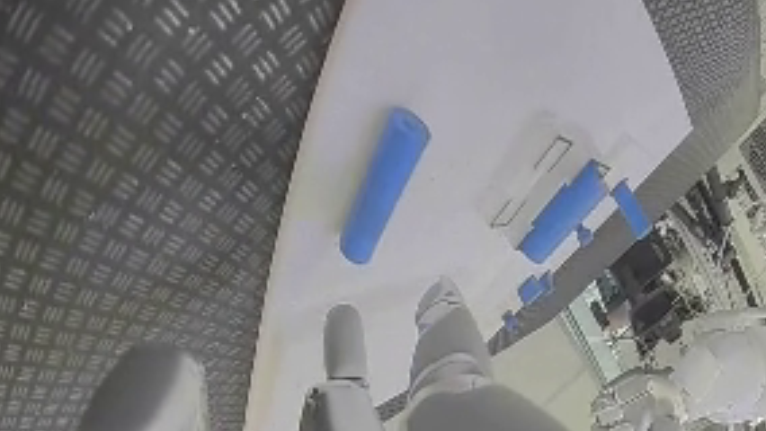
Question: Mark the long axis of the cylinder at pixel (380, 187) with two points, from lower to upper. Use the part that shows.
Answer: (348, 260) and (415, 115)

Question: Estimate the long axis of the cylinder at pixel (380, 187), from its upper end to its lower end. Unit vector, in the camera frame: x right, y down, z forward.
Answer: [-0.39, 0.65, 0.65]

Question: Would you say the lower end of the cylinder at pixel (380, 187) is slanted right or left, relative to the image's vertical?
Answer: left

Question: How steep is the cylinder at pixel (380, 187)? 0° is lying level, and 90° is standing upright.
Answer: 4°

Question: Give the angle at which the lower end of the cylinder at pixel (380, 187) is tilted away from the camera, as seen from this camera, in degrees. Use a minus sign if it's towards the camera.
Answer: 40

